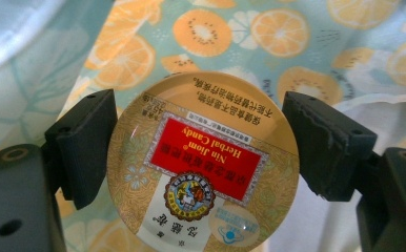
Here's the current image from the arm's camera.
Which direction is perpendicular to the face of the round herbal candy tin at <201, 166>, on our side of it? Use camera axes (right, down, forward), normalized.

x=0.08, y=-0.02, z=-1.00

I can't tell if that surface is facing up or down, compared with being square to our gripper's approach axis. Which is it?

up

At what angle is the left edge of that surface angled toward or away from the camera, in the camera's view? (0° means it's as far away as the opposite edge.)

4 deg toward

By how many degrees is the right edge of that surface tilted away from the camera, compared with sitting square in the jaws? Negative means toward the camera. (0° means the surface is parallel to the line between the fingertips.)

-1

